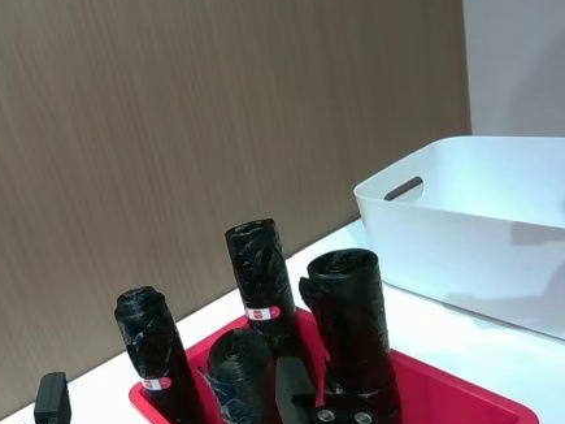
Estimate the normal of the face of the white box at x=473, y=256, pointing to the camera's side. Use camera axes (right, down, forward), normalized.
(-0.71, 0.46, -0.54)
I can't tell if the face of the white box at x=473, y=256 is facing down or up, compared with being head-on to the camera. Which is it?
Down
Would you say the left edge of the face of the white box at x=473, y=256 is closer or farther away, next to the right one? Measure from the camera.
Farther away
